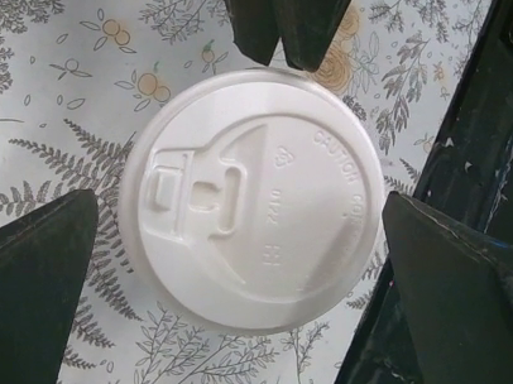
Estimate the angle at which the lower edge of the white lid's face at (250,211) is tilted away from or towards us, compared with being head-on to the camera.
0 degrees
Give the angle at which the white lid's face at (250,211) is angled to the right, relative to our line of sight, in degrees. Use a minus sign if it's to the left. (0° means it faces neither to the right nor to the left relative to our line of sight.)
12
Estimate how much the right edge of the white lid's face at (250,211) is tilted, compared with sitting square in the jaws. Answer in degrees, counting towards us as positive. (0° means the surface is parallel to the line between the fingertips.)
-12
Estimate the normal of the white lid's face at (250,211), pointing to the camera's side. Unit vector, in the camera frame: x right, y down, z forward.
[0.22, -0.04, -0.97]
